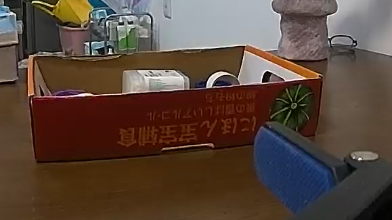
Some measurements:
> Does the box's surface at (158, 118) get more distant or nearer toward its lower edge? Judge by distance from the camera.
more distant
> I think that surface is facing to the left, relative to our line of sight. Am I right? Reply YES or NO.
NO
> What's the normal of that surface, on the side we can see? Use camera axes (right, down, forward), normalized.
(0.31, 0.32, -0.90)
